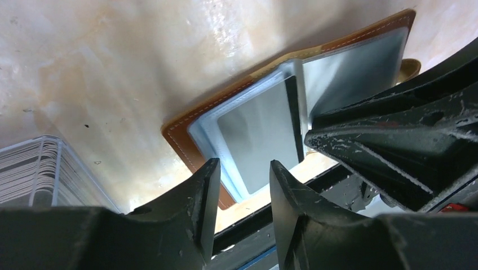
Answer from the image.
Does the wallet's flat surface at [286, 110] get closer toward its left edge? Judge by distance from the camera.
yes
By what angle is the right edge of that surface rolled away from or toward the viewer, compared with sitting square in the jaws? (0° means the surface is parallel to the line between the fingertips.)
away from the viewer by 24°
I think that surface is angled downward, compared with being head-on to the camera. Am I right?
yes
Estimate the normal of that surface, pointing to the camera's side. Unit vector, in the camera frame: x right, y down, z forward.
x=0.39, y=0.55, z=-0.74
